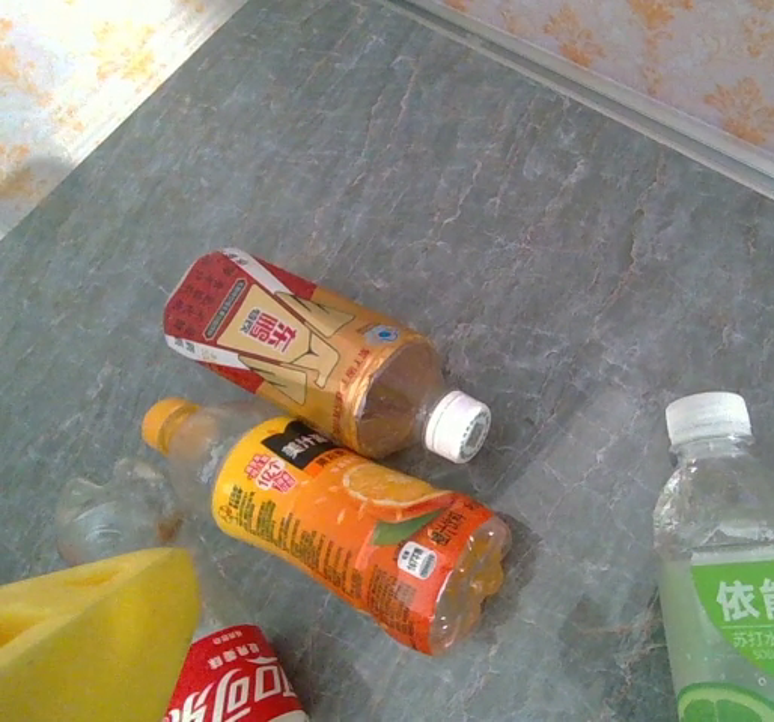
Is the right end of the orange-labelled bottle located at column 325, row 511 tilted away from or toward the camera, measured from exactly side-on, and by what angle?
38° toward the camera.

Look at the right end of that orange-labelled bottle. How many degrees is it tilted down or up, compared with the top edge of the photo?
29° down.

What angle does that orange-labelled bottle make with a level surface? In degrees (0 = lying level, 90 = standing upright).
2°.

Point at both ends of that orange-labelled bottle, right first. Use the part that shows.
column 491, row 604 and column 148, row 411

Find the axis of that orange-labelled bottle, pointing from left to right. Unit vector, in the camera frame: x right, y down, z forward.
x=0.76, y=0.30, z=-0.58

